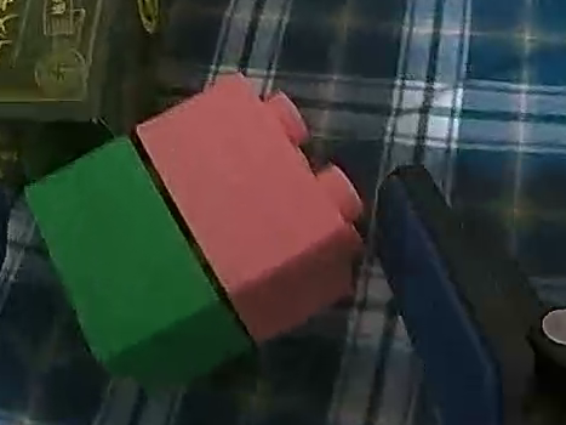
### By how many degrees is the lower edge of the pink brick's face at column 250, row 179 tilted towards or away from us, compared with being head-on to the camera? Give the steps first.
Normal (right, down, forward): [-0.06, -0.38, -0.93]
Result: 25° towards.

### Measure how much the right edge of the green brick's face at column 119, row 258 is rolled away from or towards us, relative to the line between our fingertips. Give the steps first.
Normal (right, down, forward): [-0.12, -0.37, -0.92]
Line between the fingertips: [0.99, -0.02, 0.12]
Result: 13° towards.

